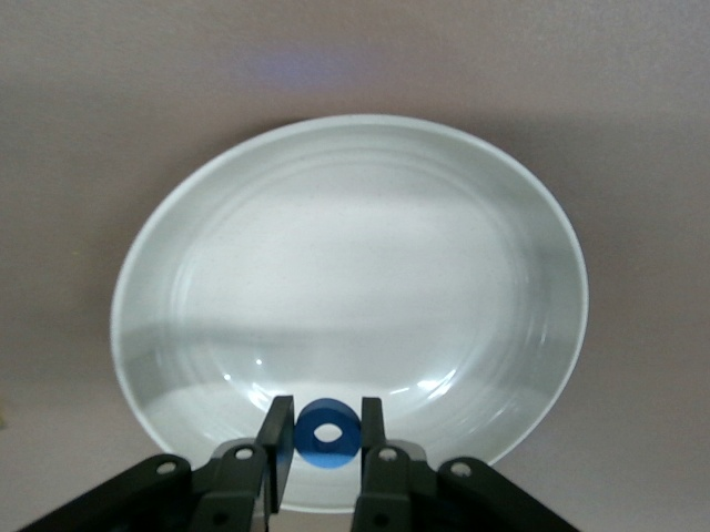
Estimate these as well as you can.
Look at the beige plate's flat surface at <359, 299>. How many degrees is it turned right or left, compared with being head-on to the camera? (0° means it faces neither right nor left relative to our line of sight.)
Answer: 7 deg right
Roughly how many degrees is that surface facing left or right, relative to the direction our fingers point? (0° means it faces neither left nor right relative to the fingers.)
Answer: 5 deg right
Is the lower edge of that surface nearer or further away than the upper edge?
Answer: further away
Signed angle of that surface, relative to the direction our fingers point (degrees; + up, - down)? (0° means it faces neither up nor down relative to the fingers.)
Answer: -20
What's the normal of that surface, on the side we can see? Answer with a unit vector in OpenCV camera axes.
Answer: x=0.10, y=0.44, z=-0.89
